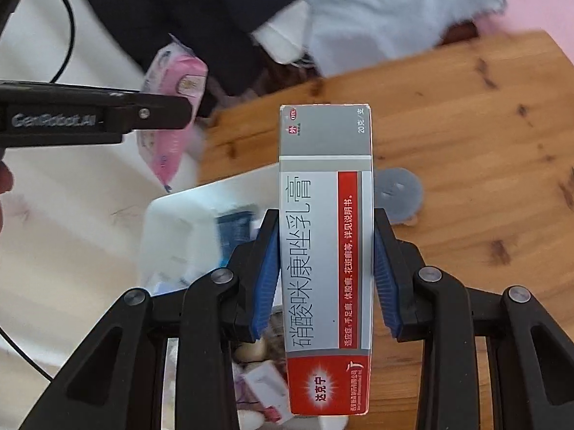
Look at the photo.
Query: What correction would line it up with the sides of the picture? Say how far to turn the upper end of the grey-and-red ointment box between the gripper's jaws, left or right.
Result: turn it 1 degree right
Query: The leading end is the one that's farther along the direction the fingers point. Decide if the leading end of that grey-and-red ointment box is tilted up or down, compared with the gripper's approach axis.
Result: up
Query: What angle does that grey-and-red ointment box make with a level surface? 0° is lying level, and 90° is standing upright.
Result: 22 degrees
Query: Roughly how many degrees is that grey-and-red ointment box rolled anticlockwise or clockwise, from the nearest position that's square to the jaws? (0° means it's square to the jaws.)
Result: 1 degree anticlockwise
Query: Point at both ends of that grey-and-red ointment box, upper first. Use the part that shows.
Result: 325,104 and 330,416
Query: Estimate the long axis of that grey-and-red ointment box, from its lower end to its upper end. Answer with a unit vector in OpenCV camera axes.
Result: x=0.00, y=-1.00, z=-0.04
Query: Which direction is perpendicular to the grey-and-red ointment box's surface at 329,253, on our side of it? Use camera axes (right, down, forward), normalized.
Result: x=-0.11, y=0.03, z=-0.99
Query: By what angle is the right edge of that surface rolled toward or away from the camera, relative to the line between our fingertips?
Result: 1 degree away from the camera
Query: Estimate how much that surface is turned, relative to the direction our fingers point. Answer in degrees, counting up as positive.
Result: 28
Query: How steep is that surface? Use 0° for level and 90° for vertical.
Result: 31 degrees
